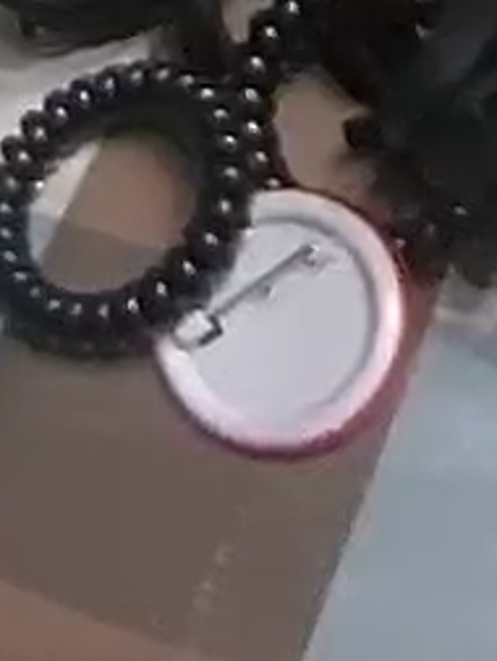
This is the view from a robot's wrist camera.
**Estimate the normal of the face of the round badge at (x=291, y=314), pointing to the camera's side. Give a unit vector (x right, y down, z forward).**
[-0.52, -0.16, -0.84]

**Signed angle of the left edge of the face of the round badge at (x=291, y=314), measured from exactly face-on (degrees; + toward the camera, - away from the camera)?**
-31

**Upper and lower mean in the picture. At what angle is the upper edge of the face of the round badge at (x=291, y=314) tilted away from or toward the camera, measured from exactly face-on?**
away by 11°

